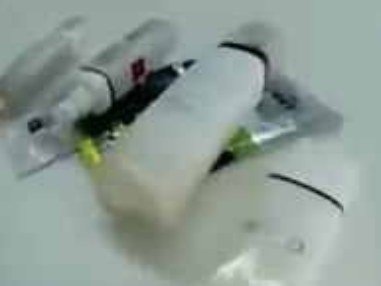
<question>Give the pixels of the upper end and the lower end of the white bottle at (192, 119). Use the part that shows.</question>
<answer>(271, 28) and (119, 216)</answer>
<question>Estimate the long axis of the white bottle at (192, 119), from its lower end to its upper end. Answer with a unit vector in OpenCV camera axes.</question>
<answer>(0.48, -0.64, 0.60)</answer>
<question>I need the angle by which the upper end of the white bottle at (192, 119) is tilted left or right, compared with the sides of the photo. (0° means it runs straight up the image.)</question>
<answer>Right by 39°</answer>
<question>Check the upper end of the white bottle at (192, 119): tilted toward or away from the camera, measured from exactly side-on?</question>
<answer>Away</answer>
